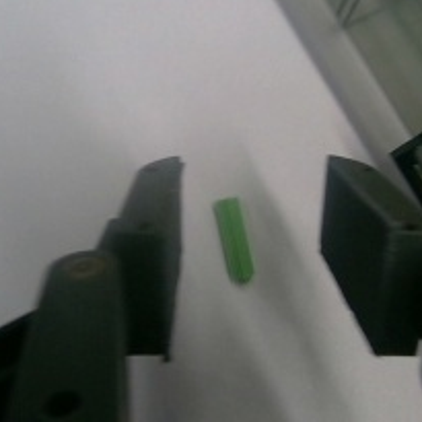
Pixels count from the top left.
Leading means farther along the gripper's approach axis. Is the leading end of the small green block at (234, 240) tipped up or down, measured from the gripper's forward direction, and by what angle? 59° up
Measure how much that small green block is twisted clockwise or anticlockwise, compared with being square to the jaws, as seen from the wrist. 15° anticlockwise
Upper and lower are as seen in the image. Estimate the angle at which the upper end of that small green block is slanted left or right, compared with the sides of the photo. 13° left
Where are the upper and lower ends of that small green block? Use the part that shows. (225, 199) and (244, 283)
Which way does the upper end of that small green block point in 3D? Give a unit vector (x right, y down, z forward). [-0.21, -0.97, 0.14]
